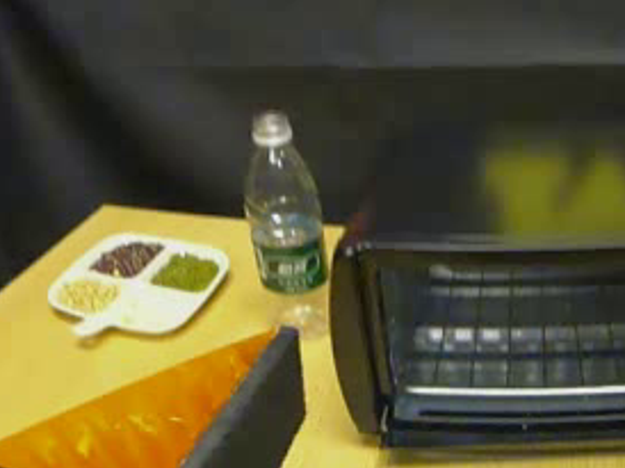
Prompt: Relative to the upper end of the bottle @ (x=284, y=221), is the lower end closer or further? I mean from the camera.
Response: Further

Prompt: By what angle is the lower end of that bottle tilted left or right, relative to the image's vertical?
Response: 8° right

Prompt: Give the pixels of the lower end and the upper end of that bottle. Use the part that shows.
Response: (x=301, y=330) and (x=270, y=112)

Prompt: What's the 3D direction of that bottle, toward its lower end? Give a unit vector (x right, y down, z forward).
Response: [0.10, 0.95, 0.30]

